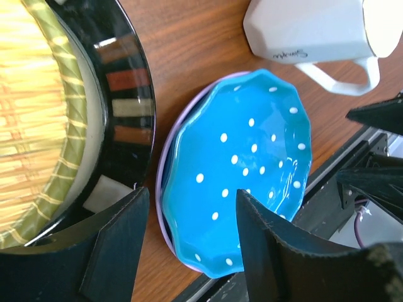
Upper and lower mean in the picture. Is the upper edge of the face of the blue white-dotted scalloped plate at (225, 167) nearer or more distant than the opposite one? nearer
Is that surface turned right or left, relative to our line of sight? right
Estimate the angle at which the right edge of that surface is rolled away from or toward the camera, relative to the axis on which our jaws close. away by 37 degrees
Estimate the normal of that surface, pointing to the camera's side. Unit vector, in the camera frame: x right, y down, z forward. x=0.59, y=0.18, z=-0.78
